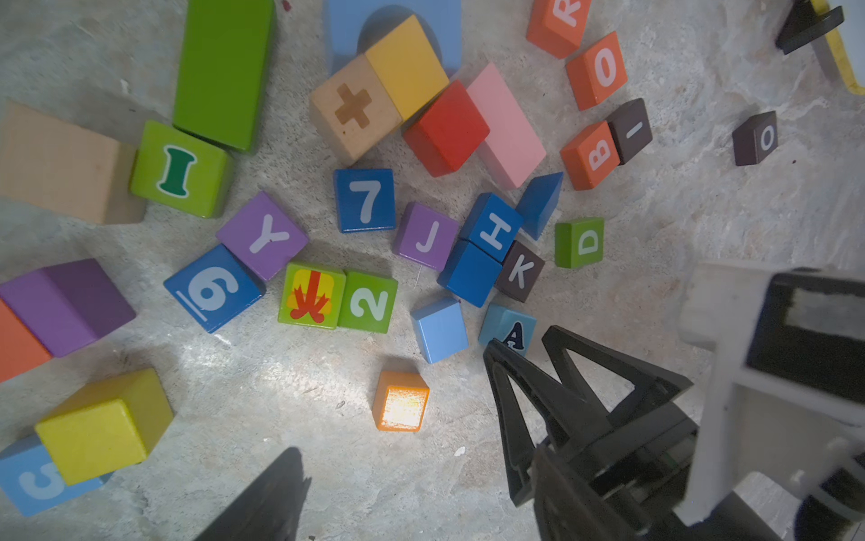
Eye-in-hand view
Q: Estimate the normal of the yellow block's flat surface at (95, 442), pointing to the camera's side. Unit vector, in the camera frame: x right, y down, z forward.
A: [0.38, 0.17, -0.91]
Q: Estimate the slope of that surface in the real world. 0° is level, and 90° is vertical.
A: 1 deg
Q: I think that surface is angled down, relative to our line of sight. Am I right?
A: yep
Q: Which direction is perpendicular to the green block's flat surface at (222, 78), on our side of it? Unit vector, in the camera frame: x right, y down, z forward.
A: [0.37, 0.17, -0.91]
